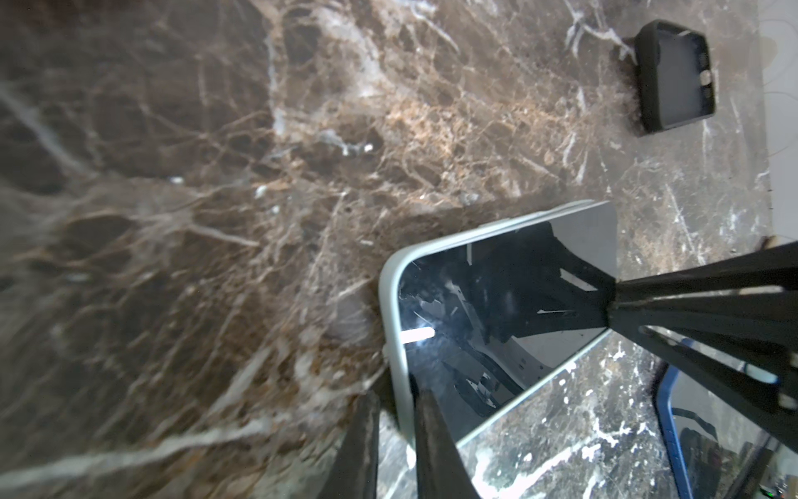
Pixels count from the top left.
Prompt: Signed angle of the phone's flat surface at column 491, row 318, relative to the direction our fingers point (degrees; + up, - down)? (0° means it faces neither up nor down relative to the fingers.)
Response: 29

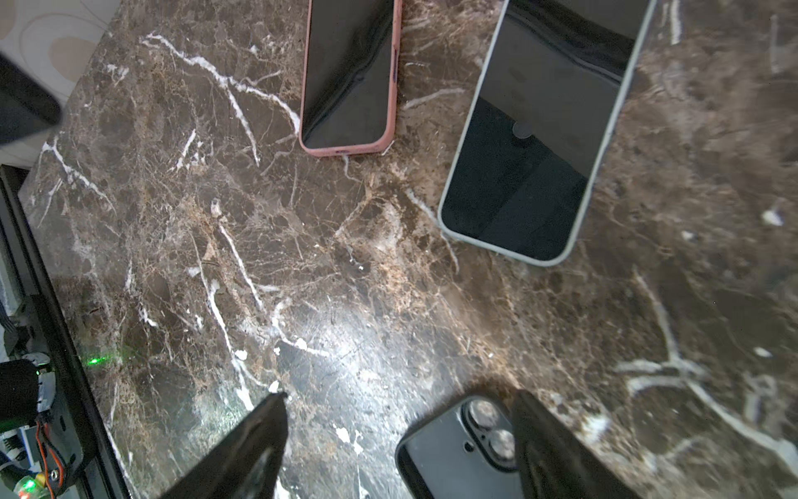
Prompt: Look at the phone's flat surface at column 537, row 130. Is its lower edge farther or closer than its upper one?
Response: Closer

